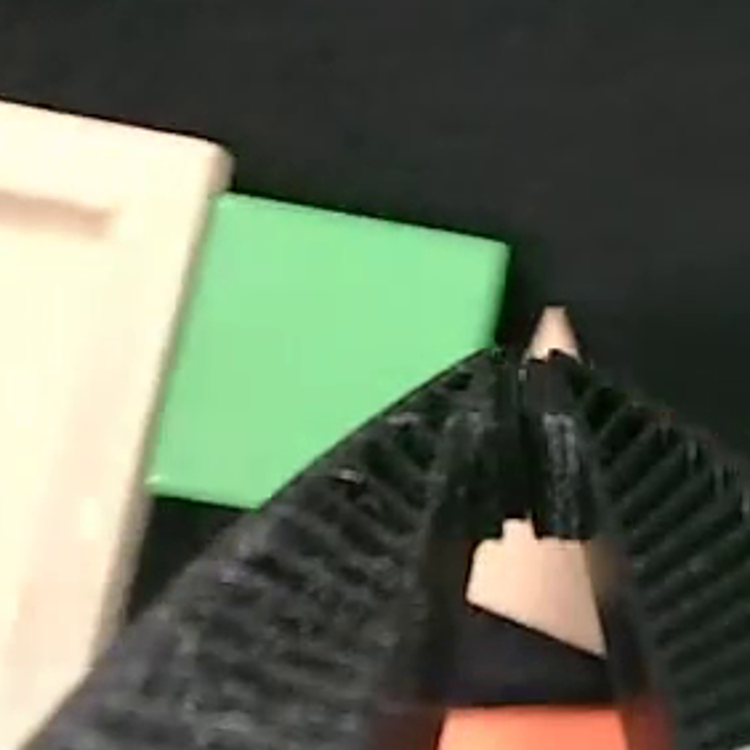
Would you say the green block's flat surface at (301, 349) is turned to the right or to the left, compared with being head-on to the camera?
Left
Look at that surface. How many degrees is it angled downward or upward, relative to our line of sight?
Up by 4°
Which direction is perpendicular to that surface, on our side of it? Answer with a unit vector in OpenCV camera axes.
(-0.20, -0.04, -0.98)
